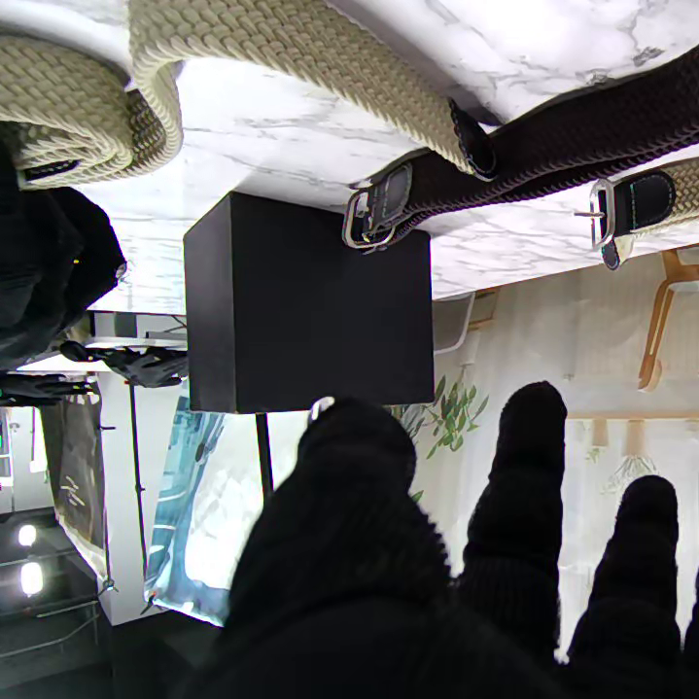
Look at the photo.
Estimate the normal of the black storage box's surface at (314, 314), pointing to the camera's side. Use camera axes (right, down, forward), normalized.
x=0.40, y=-0.02, z=-0.92
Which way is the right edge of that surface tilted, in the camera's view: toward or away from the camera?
away
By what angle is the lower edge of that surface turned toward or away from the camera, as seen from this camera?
4 degrees toward
